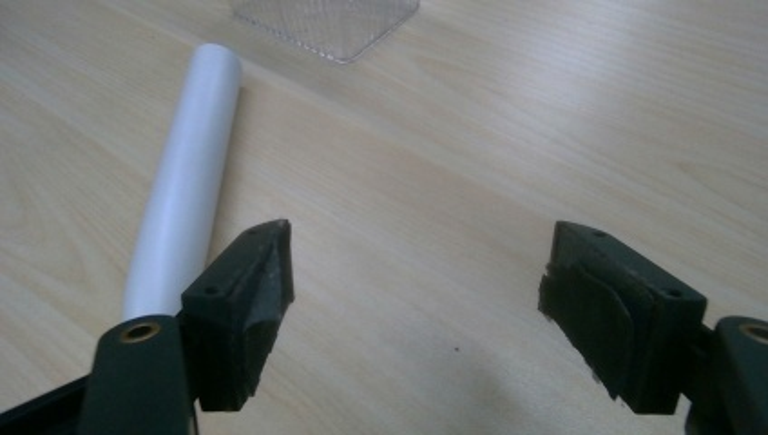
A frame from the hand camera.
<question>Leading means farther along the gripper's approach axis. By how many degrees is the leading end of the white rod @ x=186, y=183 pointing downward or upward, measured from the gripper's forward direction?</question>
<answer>upward by 44°</answer>
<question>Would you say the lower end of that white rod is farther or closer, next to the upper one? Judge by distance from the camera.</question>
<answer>closer</answer>
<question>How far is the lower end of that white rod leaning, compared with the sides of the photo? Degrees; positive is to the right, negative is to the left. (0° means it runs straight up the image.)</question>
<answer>-14</answer>
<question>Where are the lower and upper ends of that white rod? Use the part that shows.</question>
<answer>x=152, y=322 and x=221, y=46</answer>
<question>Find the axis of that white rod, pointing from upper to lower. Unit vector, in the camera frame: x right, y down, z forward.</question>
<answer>[0.02, 0.89, -0.46]</answer>
